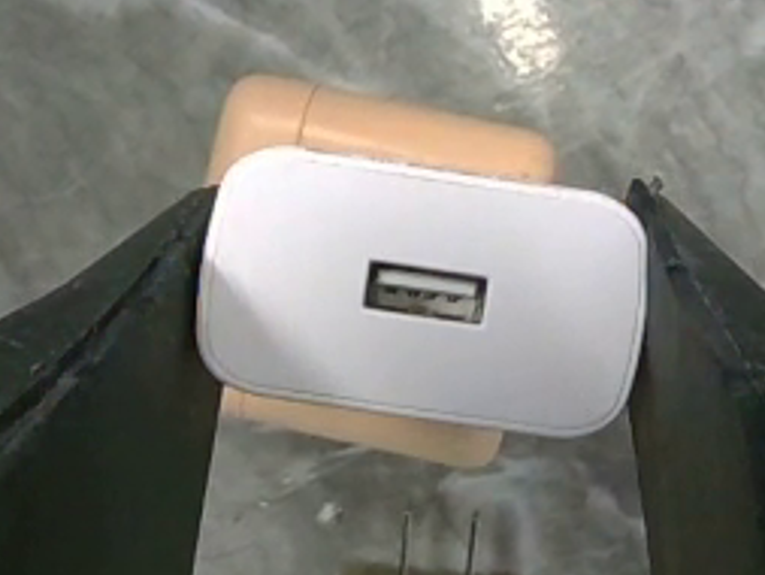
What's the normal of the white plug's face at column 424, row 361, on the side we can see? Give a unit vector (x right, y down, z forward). x=-0.04, y=0.06, z=-1.00
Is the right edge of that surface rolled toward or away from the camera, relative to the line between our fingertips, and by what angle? Away by 2°
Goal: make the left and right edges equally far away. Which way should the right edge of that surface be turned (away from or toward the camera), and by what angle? 0°
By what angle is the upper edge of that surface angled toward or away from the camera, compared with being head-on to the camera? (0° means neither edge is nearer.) Toward by 7°
